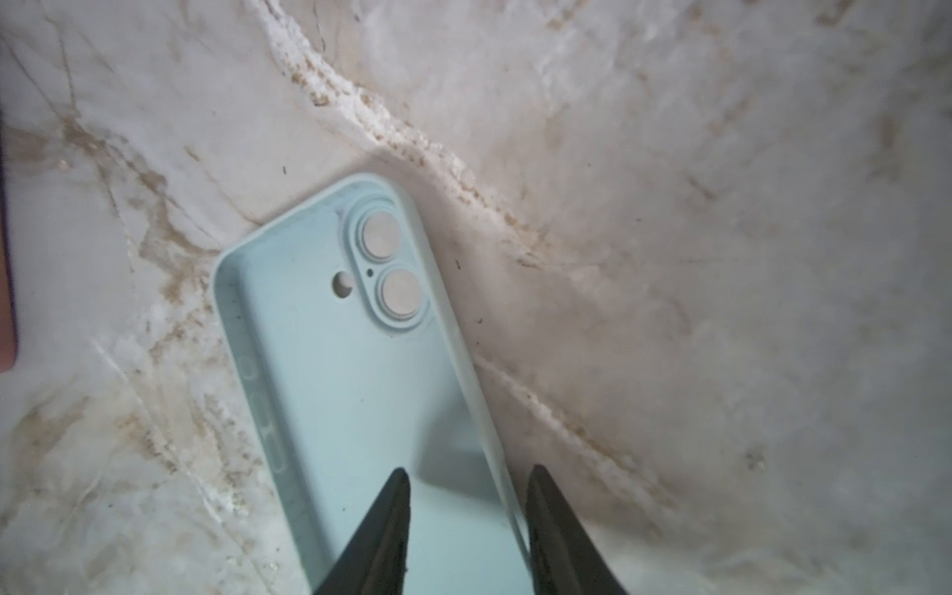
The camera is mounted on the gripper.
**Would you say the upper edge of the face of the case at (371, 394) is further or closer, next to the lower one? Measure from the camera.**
closer

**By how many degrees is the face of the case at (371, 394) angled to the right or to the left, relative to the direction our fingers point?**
16 degrees left

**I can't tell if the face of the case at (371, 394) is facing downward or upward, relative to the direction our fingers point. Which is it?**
up

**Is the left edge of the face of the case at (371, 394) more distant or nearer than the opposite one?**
more distant

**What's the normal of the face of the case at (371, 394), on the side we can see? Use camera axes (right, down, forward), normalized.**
(-0.23, 0.08, -0.97)

